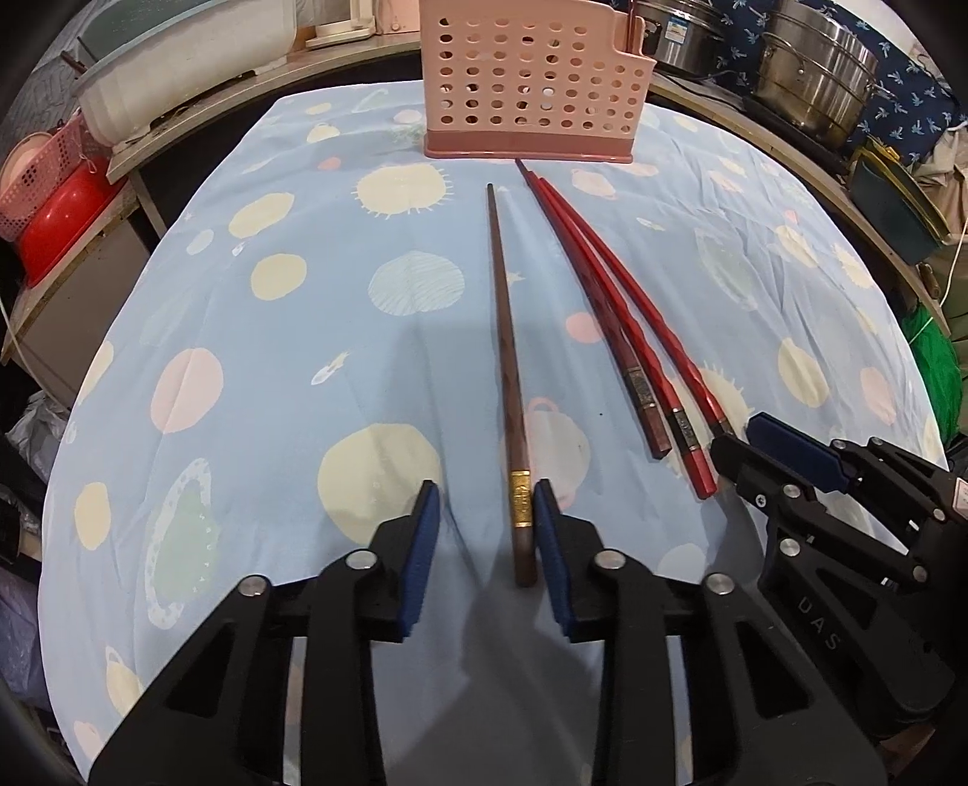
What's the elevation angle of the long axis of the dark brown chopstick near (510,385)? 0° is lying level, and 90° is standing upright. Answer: 1 degree
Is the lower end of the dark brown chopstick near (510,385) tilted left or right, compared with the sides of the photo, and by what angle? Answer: 5 degrees right
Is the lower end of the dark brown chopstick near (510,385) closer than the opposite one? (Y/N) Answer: Y
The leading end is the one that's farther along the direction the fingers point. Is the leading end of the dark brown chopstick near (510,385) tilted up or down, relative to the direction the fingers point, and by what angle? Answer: 44 degrees up
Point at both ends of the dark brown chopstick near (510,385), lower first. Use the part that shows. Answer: (526,586) and (489,184)
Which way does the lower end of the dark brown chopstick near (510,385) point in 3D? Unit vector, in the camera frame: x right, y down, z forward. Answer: [0.04, 0.86, -0.51]
